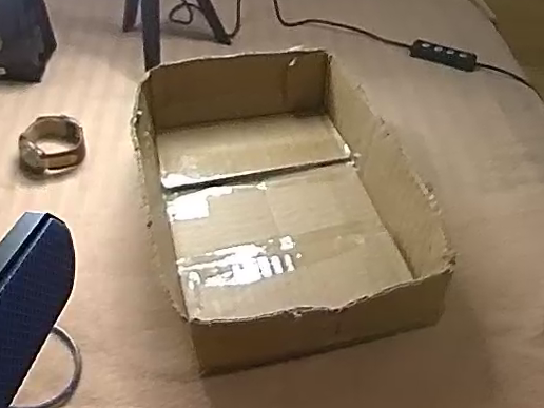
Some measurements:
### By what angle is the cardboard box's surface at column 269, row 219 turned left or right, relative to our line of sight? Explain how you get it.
Normal (right, down, forward): [-0.01, -0.70, -0.71]
Result: 1 degree left

